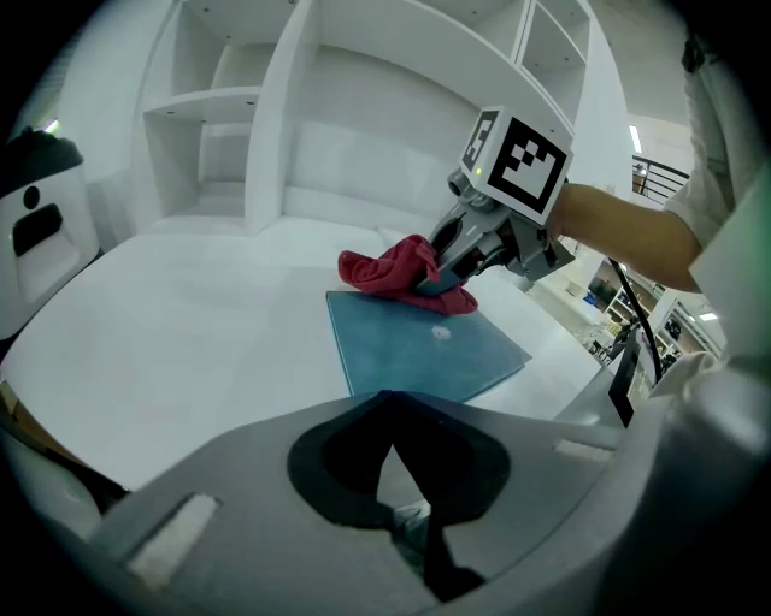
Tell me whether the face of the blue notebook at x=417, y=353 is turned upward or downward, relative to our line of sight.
up

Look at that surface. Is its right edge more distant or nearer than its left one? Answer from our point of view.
more distant

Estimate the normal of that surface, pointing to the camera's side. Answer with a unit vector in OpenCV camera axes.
x=0.27, y=-0.80, z=-0.54

